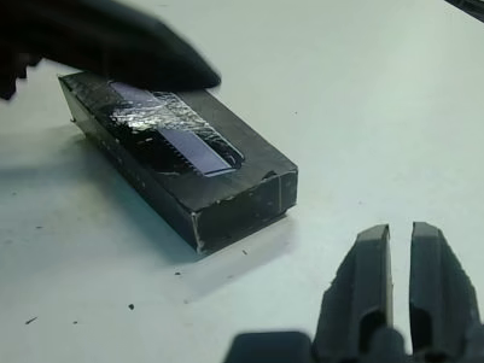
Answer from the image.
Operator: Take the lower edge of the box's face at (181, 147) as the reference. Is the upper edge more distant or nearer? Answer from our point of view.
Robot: more distant
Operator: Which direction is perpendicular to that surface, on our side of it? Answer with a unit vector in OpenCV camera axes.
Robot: [-0.02, -0.74, -0.67]
